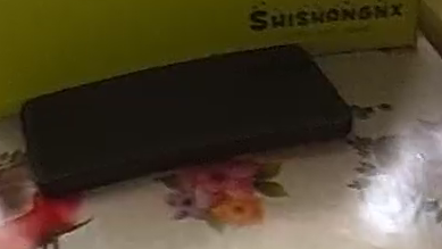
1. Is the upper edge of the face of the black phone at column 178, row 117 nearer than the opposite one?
No.
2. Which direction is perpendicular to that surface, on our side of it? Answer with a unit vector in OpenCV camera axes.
(-0.05, -0.76, -0.64)
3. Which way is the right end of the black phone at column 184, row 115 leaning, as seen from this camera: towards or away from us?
Away.
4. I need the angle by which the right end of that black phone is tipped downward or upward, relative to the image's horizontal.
Up by 14 degrees.
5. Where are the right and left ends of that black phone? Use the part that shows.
column 344, row 81 and column 26, row 160
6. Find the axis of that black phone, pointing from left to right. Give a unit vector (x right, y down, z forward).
(0.94, -0.26, 0.23)
